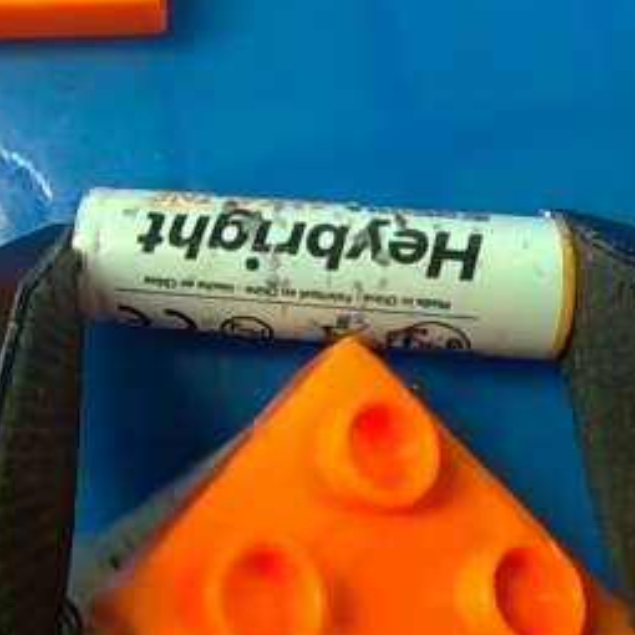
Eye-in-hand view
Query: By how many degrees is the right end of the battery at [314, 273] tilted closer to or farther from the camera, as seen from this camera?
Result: 4° farther
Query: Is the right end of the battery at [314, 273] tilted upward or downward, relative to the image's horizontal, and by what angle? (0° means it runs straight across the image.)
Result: 7° down
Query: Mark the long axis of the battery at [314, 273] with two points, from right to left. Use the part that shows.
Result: [572, 303] and [73, 245]
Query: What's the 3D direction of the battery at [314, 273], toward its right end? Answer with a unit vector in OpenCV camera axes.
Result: (0.99, 0.11, 0.08)
